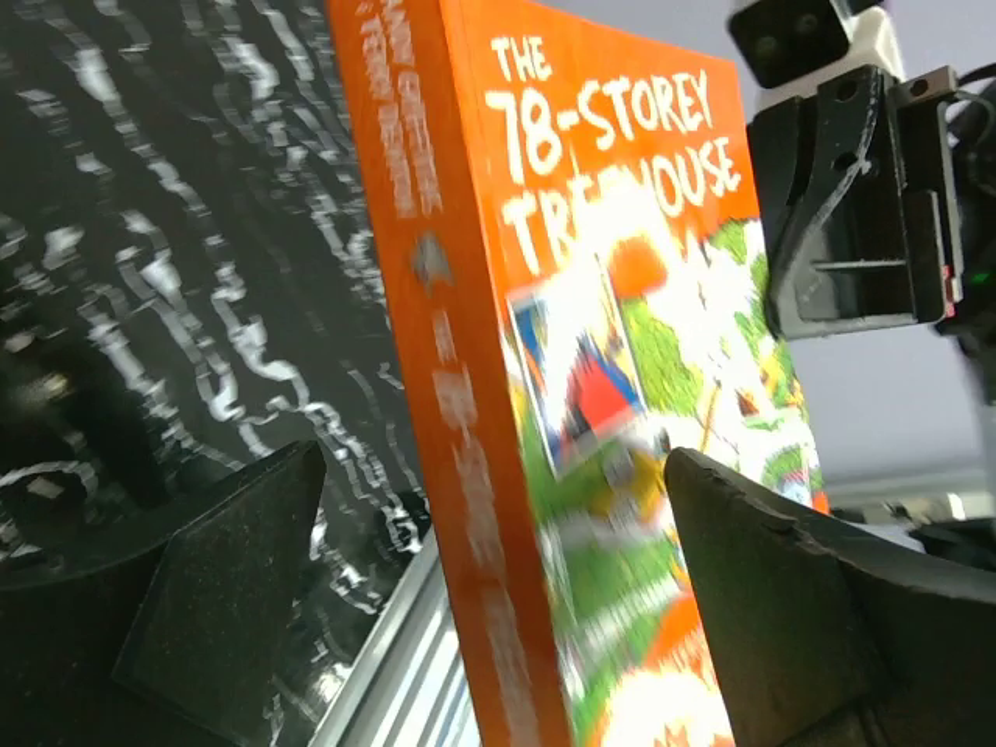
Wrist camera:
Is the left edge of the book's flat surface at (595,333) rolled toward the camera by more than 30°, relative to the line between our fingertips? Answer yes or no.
yes
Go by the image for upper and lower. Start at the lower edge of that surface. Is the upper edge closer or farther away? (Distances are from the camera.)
farther away
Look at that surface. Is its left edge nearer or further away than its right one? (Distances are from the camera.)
nearer
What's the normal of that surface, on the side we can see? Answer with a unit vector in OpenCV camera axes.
(0.68, -0.07, -0.73)
